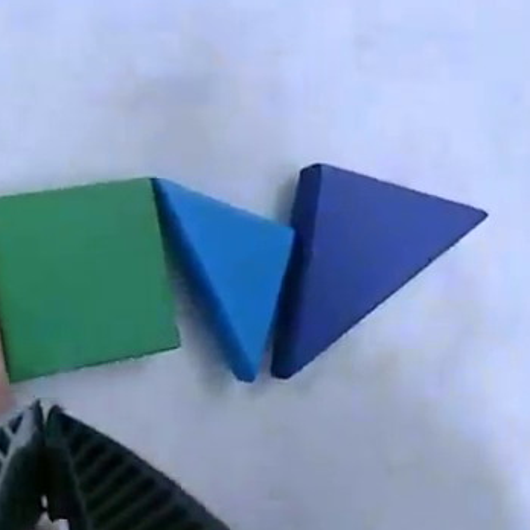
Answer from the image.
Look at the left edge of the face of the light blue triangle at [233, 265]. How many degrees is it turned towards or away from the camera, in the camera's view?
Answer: 29 degrees towards
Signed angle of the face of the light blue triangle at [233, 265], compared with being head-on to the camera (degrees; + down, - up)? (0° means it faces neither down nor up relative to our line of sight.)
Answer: -3
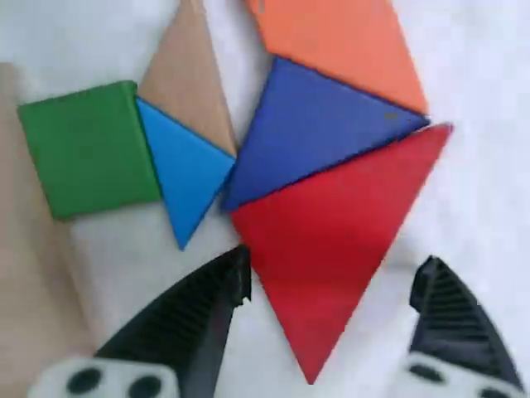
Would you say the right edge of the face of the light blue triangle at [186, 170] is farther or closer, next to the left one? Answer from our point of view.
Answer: Closer
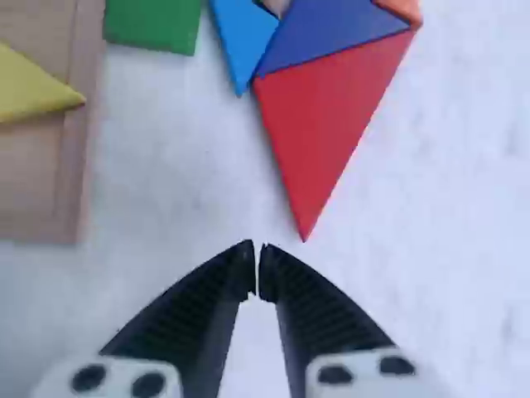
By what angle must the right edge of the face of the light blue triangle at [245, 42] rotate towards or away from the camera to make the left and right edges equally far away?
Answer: Turn it 2 degrees towards the camera
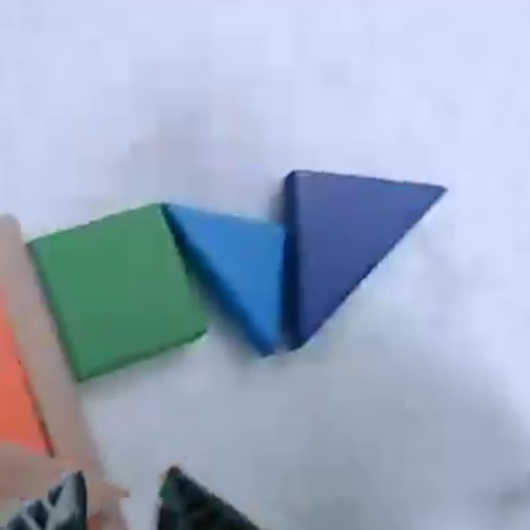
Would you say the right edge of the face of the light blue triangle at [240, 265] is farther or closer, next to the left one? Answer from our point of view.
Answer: Farther
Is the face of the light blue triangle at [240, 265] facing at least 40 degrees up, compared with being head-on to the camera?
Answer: No
